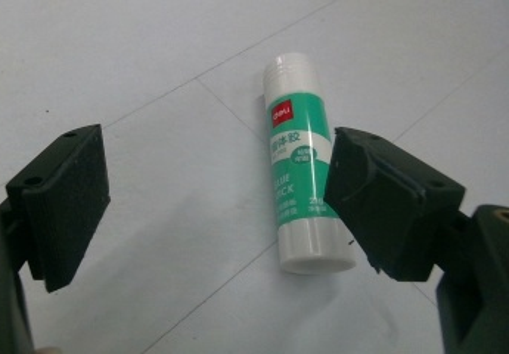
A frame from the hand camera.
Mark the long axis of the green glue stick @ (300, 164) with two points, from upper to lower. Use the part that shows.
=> (286, 53) and (313, 273)
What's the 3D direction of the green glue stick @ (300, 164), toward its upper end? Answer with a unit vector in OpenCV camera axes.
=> (-0.04, -0.88, 0.48)
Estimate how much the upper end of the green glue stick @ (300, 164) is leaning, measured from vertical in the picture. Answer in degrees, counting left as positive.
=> 7
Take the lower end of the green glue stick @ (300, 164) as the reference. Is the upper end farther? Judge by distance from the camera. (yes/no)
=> yes
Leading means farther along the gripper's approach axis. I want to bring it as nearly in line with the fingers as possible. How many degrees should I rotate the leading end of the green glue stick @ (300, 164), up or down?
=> turn it down by 44°
